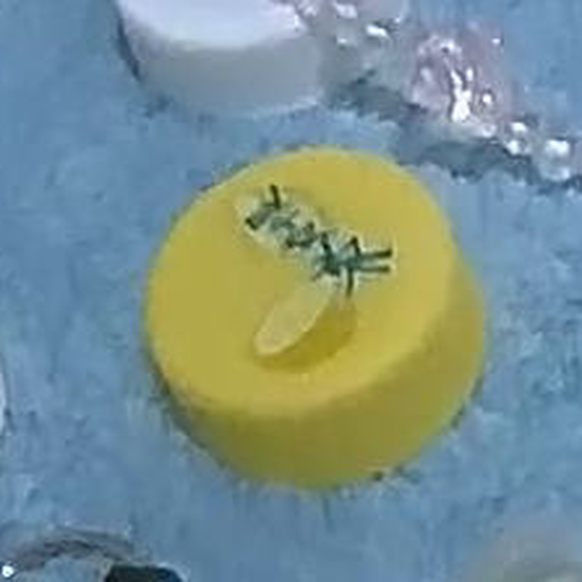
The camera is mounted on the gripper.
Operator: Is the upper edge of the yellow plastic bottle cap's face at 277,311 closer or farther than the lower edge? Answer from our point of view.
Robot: Farther.
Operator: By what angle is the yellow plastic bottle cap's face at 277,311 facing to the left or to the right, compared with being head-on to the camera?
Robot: 21 degrees to the left.
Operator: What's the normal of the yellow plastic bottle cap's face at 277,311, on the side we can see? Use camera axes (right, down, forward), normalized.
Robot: x=-0.30, y=-0.53, z=-0.79
